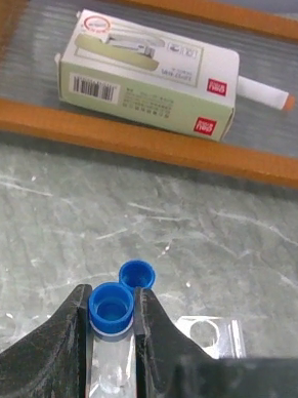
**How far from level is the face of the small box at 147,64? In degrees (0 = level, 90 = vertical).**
3 deg.

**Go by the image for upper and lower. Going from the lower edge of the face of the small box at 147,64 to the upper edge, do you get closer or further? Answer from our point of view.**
Further.

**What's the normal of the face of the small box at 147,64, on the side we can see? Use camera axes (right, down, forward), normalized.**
x=0.19, y=-0.55, z=-0.81

